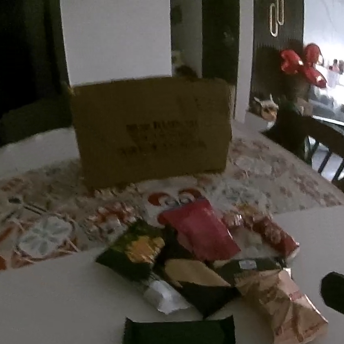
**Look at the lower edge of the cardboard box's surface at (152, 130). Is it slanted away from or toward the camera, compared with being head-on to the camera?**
Away from the camera

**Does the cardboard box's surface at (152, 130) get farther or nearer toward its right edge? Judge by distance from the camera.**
Farther

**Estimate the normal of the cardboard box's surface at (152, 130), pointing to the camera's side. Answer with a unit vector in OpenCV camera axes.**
(0.31, 0.45, -0.84)

